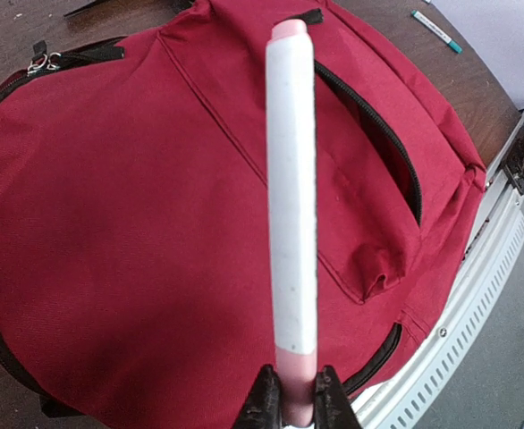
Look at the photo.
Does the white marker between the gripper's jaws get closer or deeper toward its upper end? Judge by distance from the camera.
closer
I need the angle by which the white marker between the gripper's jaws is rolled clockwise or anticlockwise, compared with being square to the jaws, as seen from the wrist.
1° anticlockwise
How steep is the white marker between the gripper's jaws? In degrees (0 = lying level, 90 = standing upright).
16°
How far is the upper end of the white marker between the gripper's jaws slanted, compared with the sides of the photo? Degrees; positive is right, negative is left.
-1
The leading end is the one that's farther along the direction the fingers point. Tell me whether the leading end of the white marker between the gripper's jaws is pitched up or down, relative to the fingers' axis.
up
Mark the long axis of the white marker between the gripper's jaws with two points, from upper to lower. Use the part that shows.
x=288, y=20 and x=297, y=426
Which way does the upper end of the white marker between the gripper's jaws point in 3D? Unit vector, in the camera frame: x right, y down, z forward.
(-0.03, -0.99, -0.10)
